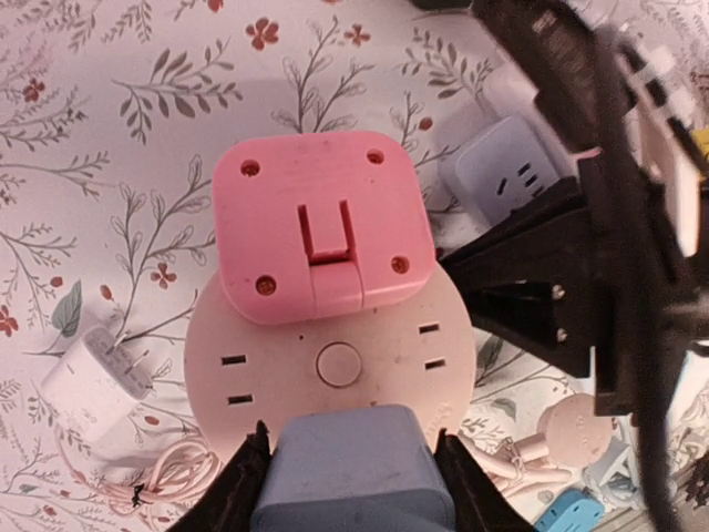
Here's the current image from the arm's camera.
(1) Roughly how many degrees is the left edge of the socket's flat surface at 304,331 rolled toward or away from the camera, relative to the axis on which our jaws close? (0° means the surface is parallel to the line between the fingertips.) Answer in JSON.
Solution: {"direction": "toward", "degrees": 11}
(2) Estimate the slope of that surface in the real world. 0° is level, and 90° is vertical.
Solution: 14°
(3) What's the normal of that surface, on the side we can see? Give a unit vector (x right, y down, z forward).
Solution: x=0.20, y=-0.09, z=-0.98
